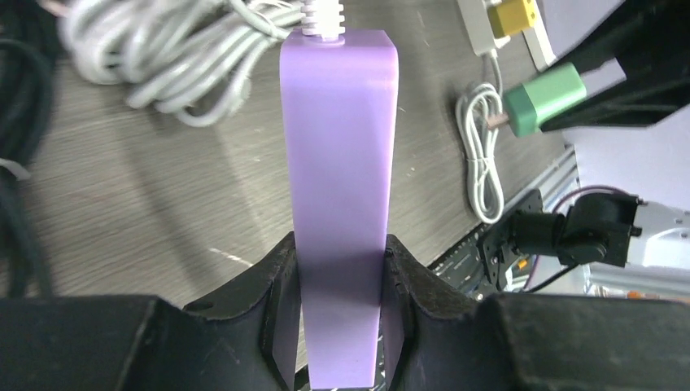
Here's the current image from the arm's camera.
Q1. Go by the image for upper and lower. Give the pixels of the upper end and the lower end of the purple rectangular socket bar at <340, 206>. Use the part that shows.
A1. <339, 29> and <342, 387>

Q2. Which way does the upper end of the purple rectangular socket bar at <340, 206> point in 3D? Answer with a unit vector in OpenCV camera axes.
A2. (0.00, -0.86, -0.52)

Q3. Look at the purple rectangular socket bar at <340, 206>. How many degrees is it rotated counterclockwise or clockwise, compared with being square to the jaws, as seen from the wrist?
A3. 0 degrees

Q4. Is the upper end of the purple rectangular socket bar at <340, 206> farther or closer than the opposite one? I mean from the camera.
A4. closer

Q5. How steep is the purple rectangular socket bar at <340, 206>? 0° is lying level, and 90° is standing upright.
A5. 24 degrees

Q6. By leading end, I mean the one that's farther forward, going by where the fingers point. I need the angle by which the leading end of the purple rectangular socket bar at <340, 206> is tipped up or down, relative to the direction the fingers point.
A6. 71 degrees up

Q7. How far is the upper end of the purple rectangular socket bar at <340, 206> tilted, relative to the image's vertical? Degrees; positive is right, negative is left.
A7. -1

